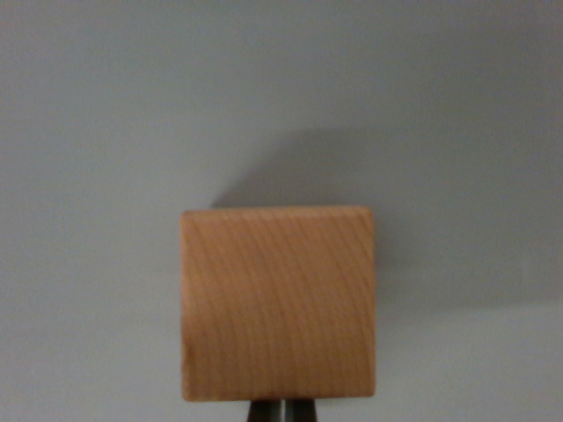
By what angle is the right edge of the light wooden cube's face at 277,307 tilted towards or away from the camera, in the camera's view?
0 degrees
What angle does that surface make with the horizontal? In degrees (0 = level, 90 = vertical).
0 degrees
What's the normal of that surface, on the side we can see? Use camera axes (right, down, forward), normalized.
x=0.01, y=0.03, z=-1.00
